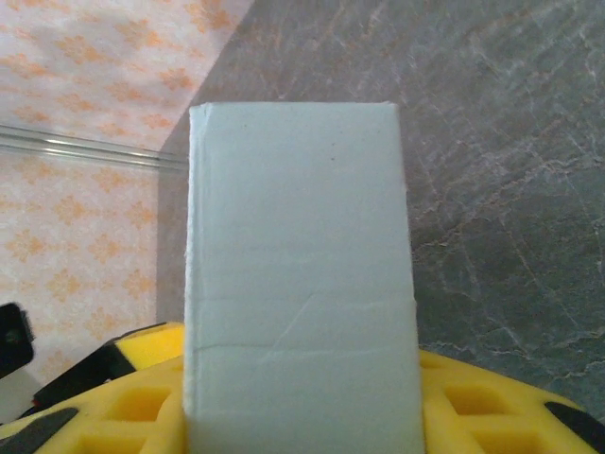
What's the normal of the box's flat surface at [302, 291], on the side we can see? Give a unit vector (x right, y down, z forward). [0.03, -0.16, -0.99]
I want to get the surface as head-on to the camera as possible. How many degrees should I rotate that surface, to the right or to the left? turn it left by 2°
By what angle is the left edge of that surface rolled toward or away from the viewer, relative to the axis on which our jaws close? toward by 2°
